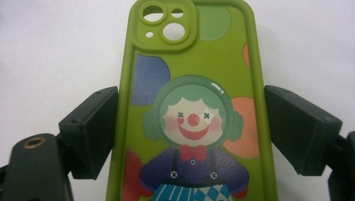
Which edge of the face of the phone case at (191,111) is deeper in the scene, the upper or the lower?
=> the upper edge
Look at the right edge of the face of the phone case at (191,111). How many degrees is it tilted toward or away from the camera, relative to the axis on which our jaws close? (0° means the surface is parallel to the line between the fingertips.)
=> 1° toward the camera
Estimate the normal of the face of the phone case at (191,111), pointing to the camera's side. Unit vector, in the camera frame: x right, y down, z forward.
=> (-0.01, -0.32, -0.95)
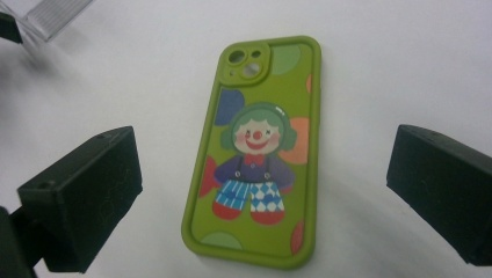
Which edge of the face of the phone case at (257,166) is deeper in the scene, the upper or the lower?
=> the upper edge
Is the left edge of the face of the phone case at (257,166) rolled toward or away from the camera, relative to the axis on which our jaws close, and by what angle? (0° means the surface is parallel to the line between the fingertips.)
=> 17° away from the camera
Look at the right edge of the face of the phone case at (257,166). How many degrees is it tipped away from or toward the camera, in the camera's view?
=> 15° toward the camera
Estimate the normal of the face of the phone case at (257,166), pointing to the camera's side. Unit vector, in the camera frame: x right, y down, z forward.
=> (-0.28, -0.41, -0.87)
